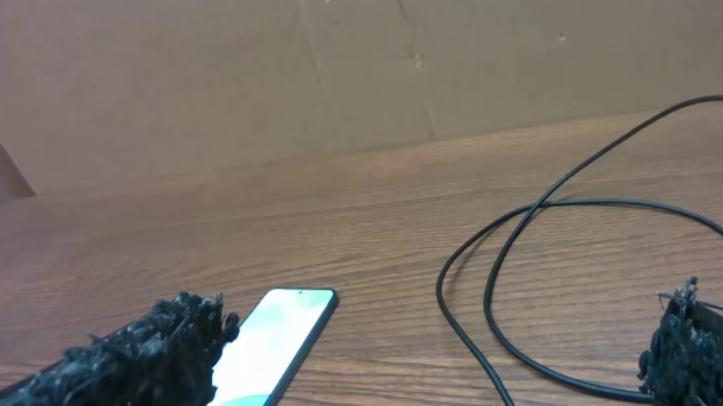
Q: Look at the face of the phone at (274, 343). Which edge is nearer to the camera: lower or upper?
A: the lower edge
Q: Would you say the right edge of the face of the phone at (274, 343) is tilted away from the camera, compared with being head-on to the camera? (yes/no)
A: no
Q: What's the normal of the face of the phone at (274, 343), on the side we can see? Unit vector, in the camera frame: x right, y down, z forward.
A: [-0.33, -0.83, -0.45]
